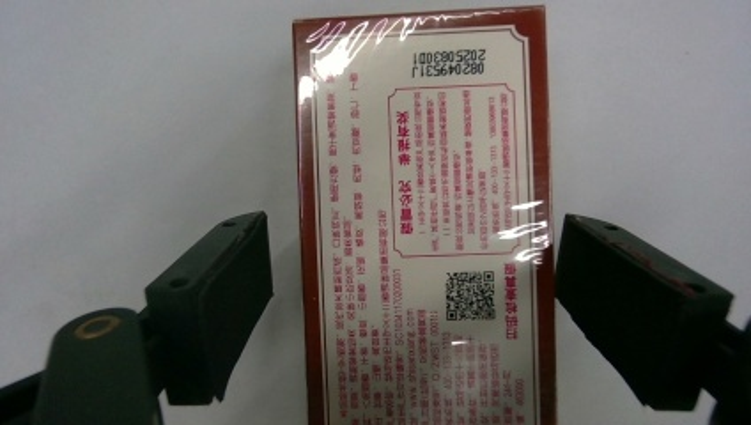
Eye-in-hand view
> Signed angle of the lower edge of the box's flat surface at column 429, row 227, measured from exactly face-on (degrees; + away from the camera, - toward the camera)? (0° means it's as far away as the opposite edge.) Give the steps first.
Normal (right, down, forward): (-0.04, 0.01, -1.00)
Result: 3
